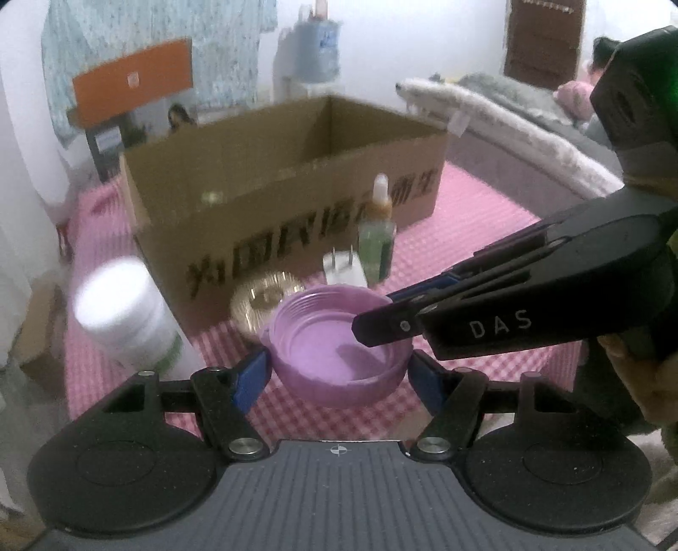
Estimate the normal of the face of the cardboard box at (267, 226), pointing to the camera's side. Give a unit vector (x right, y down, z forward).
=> (0.60, 0.57, -0.56)
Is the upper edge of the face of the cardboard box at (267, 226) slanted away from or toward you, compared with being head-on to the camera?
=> toward me
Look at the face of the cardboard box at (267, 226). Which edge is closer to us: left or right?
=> the left edge
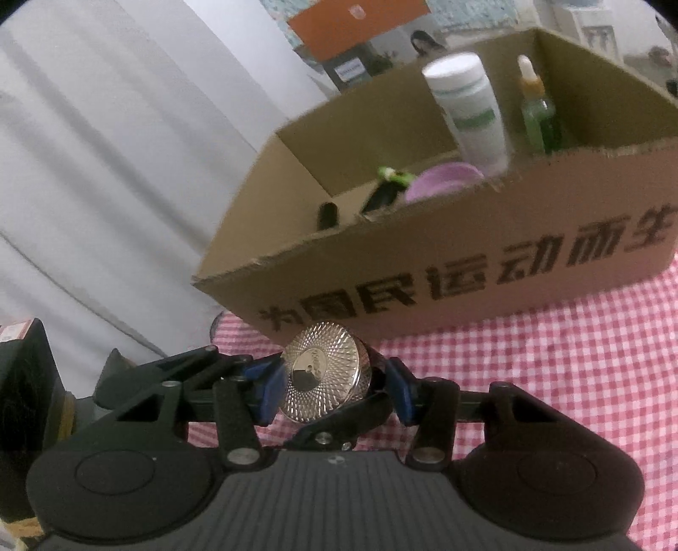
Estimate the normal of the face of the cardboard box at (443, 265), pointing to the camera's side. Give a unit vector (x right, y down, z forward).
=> (-0.11, 0.80, -0.59)
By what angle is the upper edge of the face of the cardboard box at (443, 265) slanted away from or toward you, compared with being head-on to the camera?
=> toward me by 51°
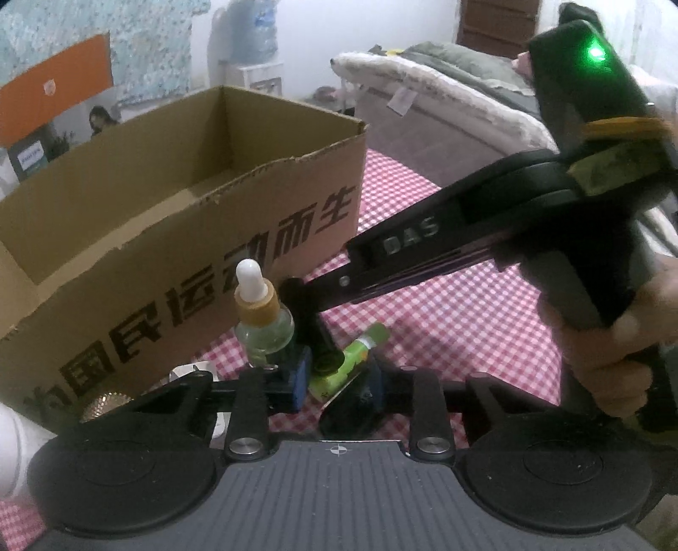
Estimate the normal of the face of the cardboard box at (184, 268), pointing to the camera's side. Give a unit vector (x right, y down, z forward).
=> (0.71, 0.56, -0.43)
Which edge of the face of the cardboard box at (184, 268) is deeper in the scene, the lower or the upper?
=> the lower edge
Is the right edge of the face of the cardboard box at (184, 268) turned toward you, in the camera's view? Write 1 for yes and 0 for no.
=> 0
